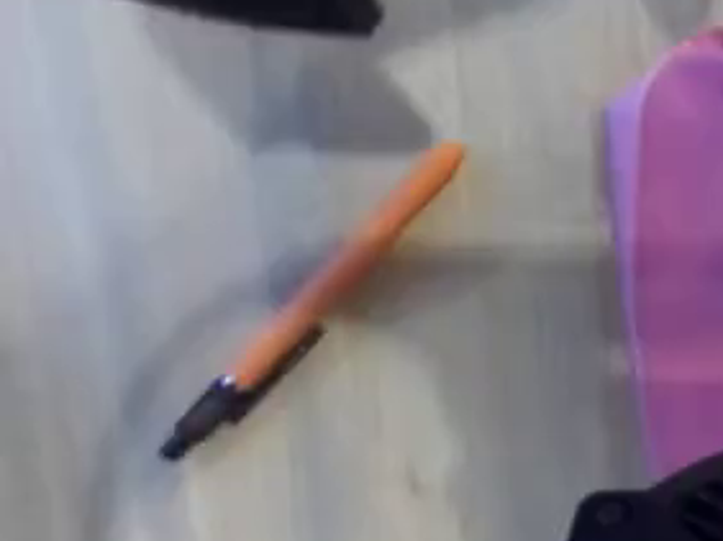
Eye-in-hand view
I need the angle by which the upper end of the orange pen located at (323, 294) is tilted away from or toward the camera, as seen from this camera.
8 deg toward
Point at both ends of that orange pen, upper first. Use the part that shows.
(459, 144) and (173, 462)
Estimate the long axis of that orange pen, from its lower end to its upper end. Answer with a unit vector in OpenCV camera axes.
x=0.63, y=-0.77, z=-0.09
